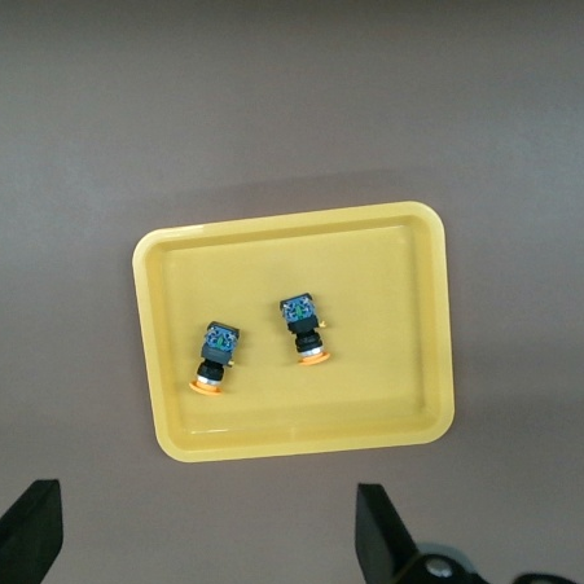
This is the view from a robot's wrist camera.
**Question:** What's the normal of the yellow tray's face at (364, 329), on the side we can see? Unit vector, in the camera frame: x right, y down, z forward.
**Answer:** (0.02, 0.09, -1.00)

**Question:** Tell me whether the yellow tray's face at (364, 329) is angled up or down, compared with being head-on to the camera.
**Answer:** Down

